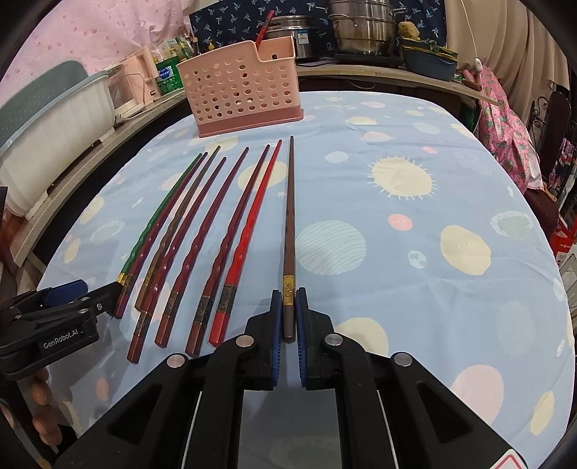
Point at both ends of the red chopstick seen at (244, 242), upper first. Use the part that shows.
(280, 139) and (214, 346)
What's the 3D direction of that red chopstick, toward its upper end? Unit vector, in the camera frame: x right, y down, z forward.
(0.13, -0.76, 0.64)
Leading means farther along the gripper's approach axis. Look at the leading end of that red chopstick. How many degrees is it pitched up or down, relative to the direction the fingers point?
up by 37 degrees
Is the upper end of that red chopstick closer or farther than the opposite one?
farther
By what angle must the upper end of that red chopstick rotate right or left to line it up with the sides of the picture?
turn it left by 18 degrees
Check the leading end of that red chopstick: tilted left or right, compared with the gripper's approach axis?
right
